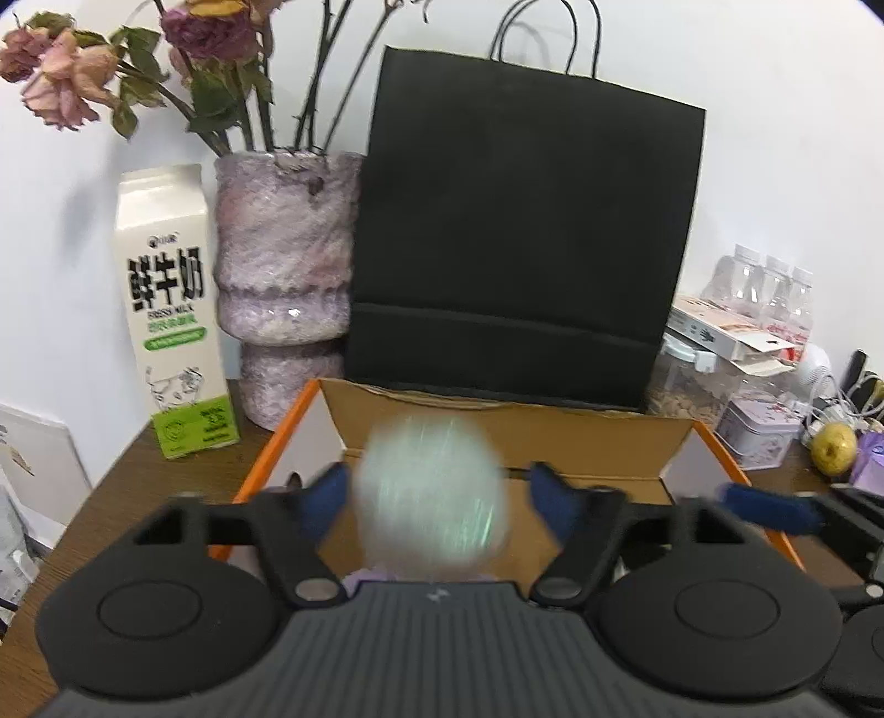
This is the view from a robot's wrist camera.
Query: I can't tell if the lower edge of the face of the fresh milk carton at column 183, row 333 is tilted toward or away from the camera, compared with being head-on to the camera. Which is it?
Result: away from the camera
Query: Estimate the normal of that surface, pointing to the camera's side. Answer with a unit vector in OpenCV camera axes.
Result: [0.59, 0.39, -0.71]
